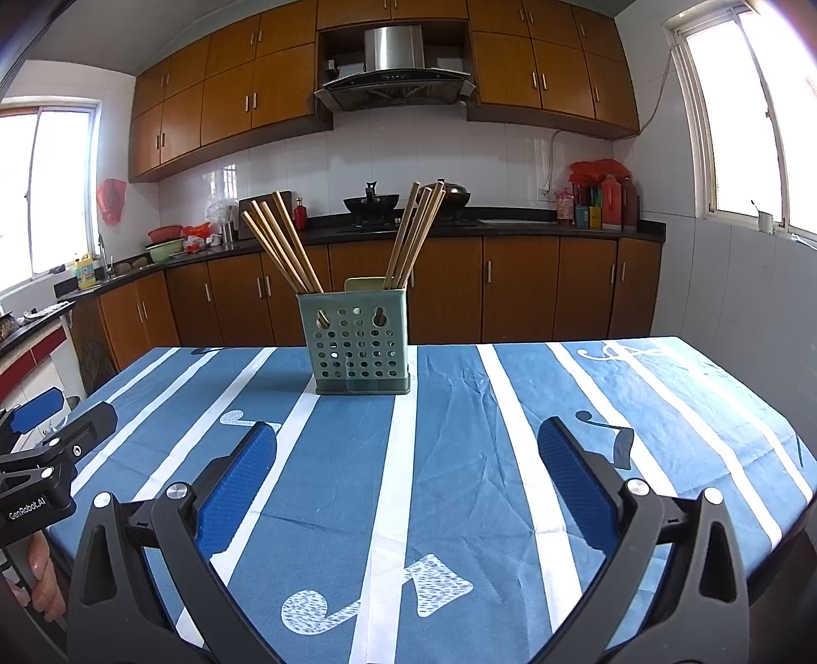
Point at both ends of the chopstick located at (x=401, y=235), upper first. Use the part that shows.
(x=417, y=181) and (x=384, y=289)

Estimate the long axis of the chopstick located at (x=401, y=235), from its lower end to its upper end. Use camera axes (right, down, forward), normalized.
[0.27, -0.70, -0.65]

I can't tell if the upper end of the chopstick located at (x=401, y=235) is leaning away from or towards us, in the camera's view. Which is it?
towards us

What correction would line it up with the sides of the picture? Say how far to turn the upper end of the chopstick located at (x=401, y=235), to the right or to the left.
turn it to the left by 17°

